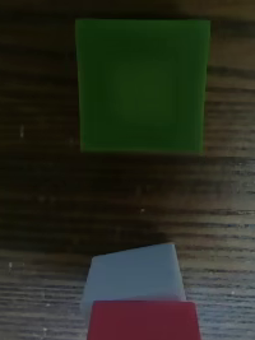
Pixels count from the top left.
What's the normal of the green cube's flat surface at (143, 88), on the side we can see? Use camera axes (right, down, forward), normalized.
x=-0.05, y=0.28, z=-0.96
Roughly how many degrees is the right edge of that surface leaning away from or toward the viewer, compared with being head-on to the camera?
1° toward.
